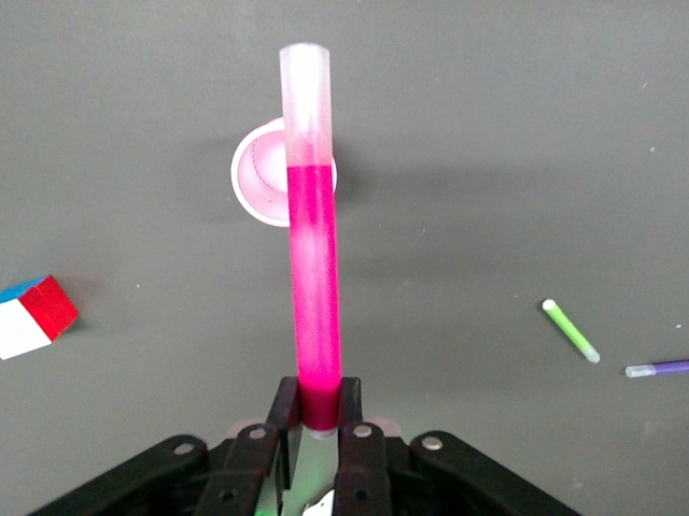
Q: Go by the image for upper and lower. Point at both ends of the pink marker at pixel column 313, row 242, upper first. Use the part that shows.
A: column 302, row 43 and column 324, row 431
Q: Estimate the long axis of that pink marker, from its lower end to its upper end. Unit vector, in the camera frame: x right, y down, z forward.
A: (-0.05, -0.99, -0.15)
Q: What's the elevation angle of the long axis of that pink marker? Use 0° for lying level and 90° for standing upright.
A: 15°
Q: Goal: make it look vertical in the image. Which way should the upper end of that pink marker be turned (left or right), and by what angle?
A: Turn it right by 3°
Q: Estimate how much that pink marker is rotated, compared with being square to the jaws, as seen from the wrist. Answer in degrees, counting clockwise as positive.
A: -1
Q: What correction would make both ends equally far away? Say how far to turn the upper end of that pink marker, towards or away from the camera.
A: Turn it away from the camera by 8°
